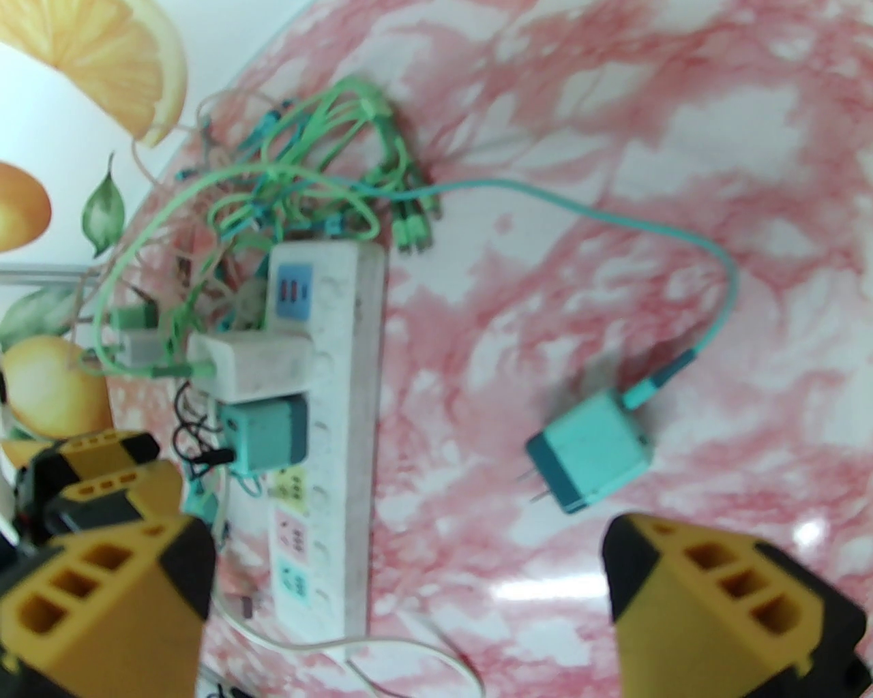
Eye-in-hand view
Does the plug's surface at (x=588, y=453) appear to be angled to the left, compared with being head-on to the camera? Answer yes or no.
Yes.
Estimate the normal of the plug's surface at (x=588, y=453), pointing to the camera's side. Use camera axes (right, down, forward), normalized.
[-0.52, 0.02, -0.85]
